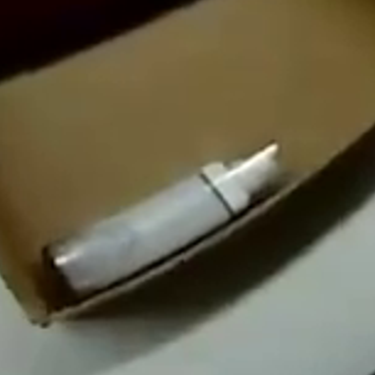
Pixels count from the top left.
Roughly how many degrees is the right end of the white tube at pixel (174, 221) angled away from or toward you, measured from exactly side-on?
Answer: Away by 15°.
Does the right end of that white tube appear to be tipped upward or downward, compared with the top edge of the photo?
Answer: Up.
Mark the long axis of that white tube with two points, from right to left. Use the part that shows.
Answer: (283, 152) and (60, 278)
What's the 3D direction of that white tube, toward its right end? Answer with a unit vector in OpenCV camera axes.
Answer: x=0.80, y=-0.51, z=0.31
